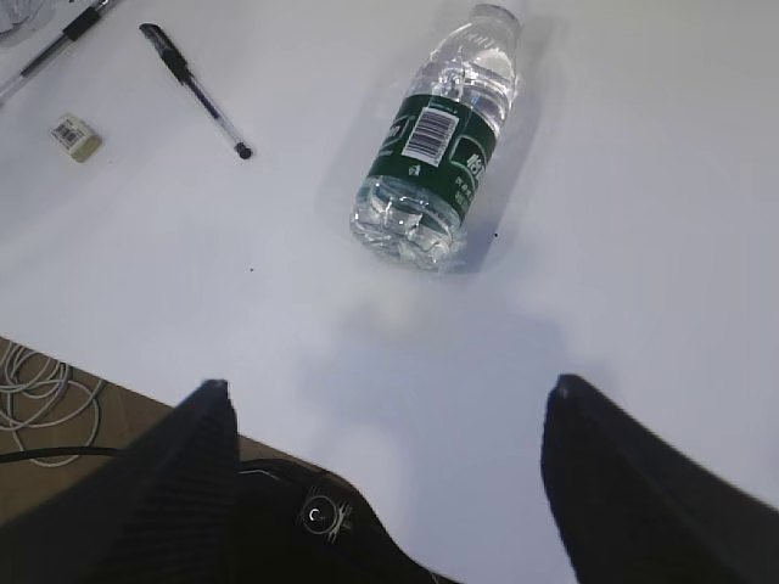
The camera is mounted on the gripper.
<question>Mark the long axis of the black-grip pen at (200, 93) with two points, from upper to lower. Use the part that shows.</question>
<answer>(144, 23) and (250, 156)</answer>
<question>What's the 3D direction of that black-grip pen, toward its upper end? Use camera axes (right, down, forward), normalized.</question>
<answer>x=-0.60, y=-0.74, z=0.29</answer>
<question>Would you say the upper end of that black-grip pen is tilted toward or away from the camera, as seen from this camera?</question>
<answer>away</answer>
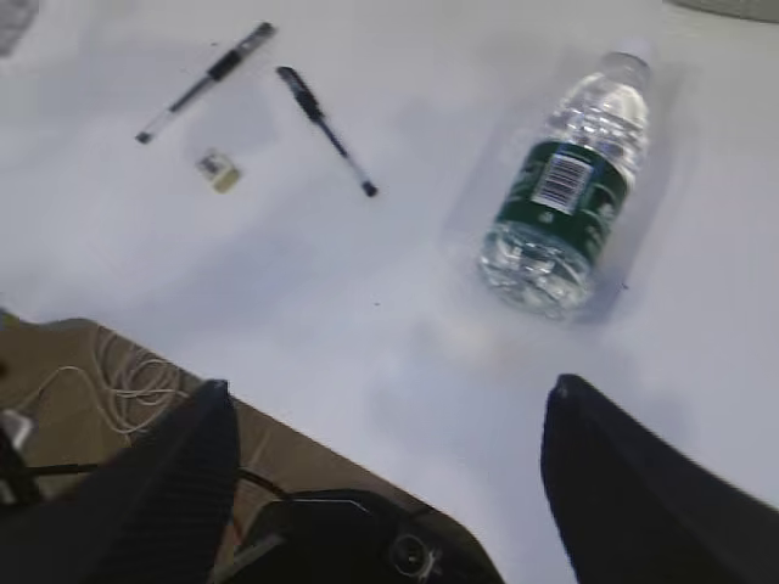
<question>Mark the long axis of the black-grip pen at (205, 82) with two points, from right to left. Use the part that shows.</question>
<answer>(272, 24) and (138, 141)</answer>
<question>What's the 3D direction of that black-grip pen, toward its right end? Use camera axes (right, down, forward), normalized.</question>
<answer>x=0.76, y=-0.65, z=-0.04</answer>
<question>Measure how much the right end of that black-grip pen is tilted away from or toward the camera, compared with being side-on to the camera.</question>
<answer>toward by 3°</answer>
